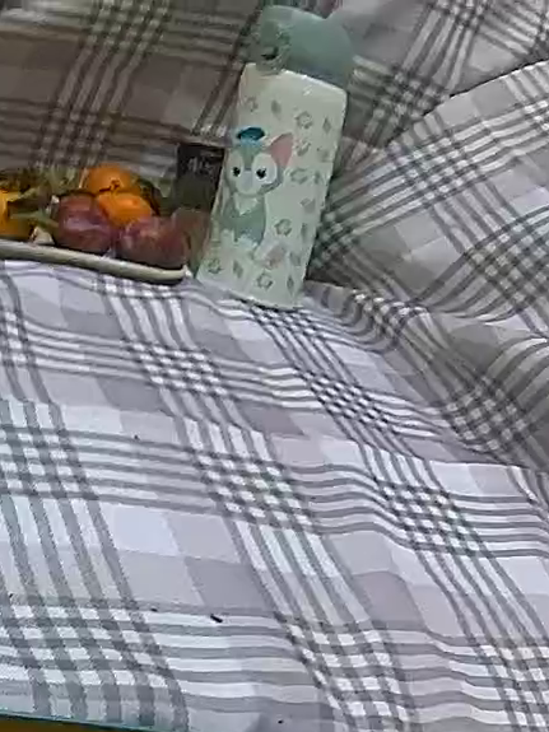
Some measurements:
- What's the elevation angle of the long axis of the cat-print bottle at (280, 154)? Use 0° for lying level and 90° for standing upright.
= 76°
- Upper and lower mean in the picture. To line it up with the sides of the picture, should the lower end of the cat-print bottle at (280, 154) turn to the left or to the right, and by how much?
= turn it right by 12°
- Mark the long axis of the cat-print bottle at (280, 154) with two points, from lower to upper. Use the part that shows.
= (246, 299) and (308, 11)
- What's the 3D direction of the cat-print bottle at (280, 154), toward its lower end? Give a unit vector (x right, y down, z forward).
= (-0.29, 0.94, 0.19)
